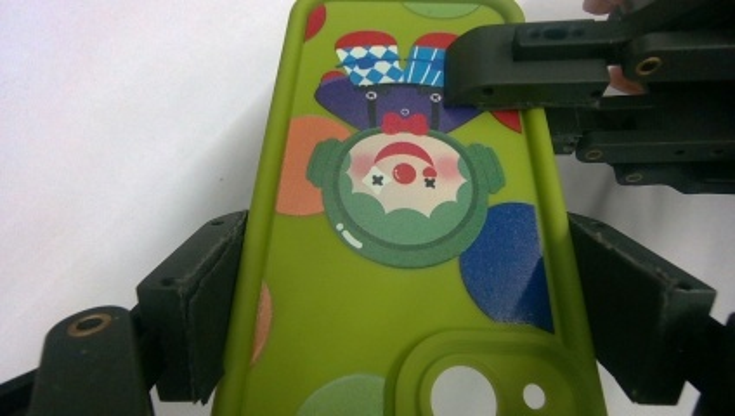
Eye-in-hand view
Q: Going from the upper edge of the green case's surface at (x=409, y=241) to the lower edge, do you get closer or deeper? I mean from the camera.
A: Closer.
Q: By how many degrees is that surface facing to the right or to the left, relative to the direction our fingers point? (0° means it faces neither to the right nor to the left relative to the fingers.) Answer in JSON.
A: {"direction": "left", "degrees": 1}
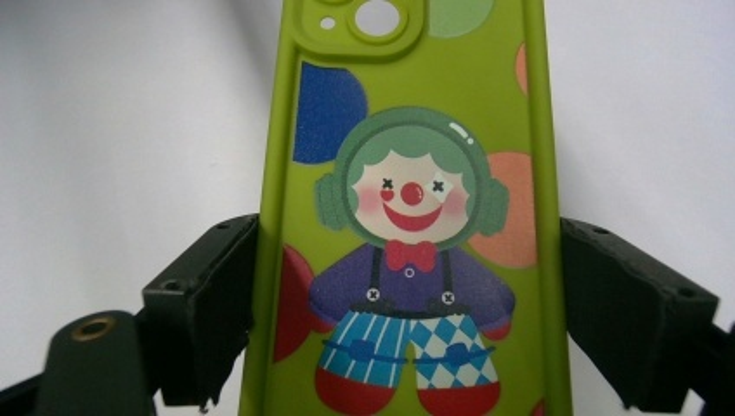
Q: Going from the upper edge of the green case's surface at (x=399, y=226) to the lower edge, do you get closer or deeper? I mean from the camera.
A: Closer.
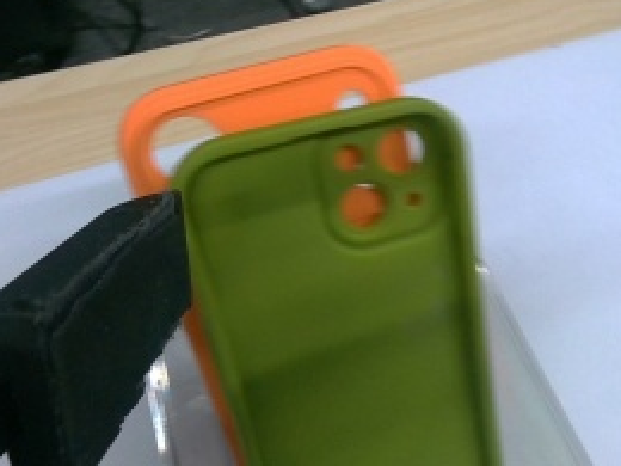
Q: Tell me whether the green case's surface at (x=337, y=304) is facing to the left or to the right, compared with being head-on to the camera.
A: Right.
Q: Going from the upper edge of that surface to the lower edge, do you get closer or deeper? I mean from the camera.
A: Deeper.
